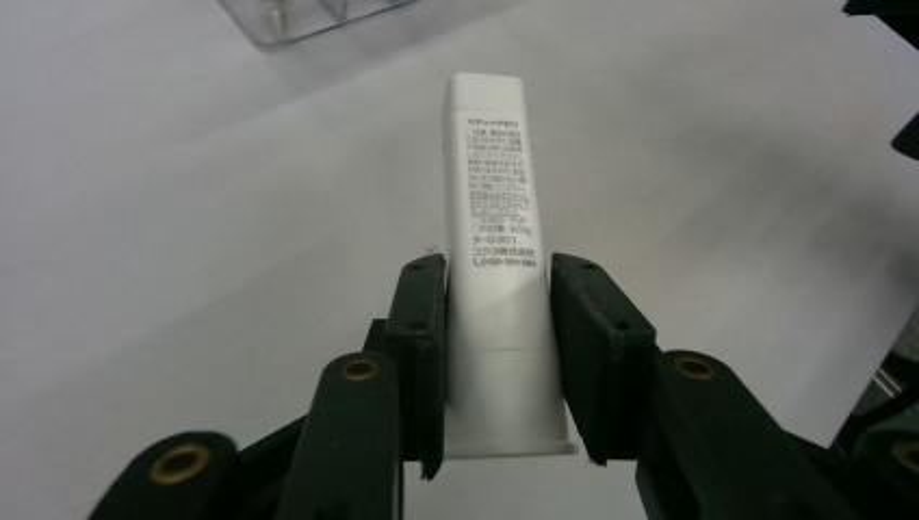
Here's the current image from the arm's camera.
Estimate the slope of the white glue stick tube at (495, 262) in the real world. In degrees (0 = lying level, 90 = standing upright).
0 degrees.

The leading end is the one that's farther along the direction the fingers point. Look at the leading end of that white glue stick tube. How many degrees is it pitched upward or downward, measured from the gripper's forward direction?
Up by 48 degrees.

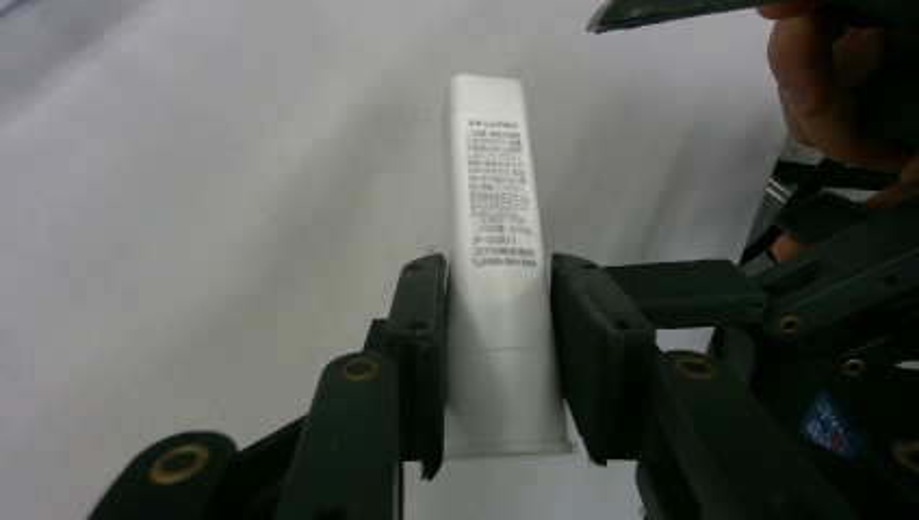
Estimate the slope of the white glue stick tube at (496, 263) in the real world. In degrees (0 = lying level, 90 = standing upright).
0 degrees.

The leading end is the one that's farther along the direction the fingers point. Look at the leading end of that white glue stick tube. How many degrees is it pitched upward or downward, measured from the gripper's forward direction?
Up by 54 degrees.

